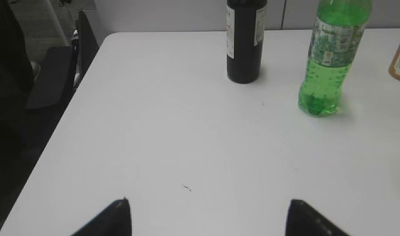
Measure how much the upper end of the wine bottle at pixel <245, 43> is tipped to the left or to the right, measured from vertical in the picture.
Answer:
3 degrees right
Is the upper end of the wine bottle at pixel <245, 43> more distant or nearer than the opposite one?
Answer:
nearer
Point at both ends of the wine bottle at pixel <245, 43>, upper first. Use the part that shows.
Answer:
<247, 0> and <242, 83>
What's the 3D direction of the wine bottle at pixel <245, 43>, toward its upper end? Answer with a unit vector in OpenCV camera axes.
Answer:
x=-0.06, y=-0.73, z=-0.68
